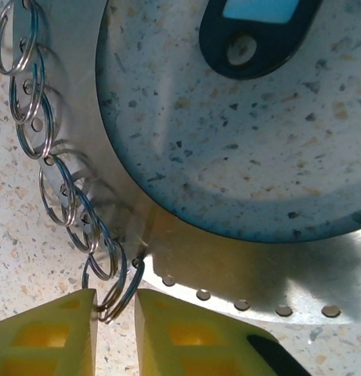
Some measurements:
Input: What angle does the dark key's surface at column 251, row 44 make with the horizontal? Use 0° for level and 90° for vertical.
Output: 15 degrees
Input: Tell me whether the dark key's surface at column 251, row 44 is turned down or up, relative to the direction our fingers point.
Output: Up
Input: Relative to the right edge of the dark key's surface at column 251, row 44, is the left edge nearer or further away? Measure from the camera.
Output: Further away
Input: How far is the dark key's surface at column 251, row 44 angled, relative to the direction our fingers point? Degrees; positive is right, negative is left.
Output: -34
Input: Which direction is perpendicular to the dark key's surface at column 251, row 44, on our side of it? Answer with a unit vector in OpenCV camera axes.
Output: x=-0.35, y=0.13, z=-0.93
